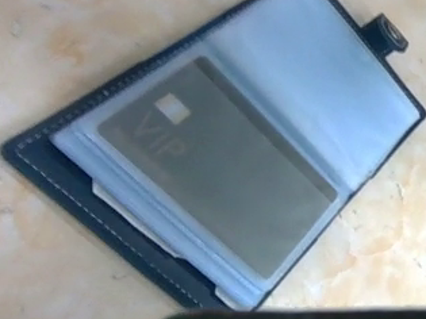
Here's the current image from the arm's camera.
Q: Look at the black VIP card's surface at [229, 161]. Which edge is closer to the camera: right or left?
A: Left
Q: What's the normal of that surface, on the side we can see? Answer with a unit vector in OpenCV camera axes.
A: [0.37, -0.24, -0.90]
